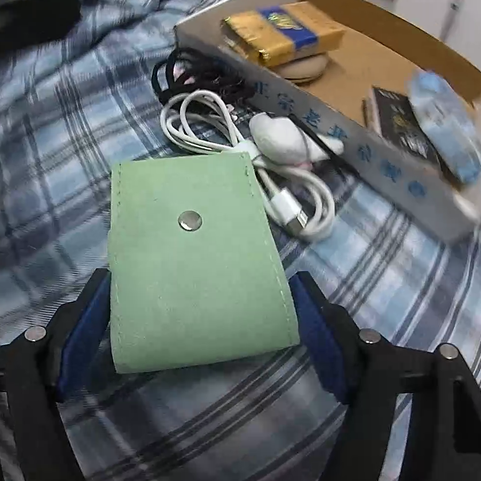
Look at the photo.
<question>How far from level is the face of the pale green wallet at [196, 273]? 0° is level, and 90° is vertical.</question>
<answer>6 deg</answer>
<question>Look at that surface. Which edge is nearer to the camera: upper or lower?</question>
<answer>The lower edge</answer>
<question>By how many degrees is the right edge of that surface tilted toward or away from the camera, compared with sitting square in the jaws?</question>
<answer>3 deg away from the camera</answer>
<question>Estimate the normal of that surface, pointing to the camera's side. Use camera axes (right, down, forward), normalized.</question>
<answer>x=0.17, y=-0.43, z=-0.89</answer>
